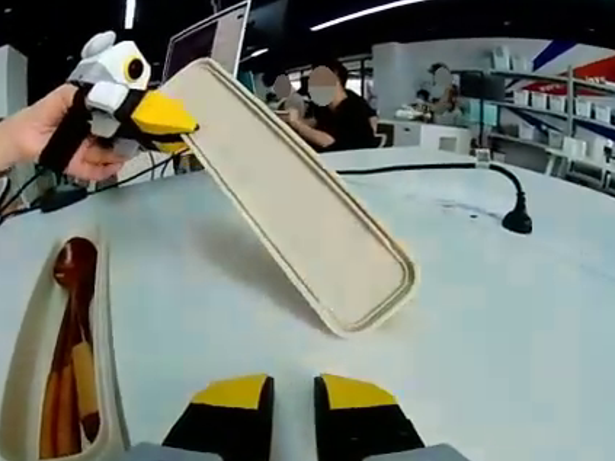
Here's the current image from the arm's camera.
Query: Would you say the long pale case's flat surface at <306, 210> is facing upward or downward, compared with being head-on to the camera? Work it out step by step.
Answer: Normal (right, down, forward): (-0.10, -0.22, -0.97)
Result: Up
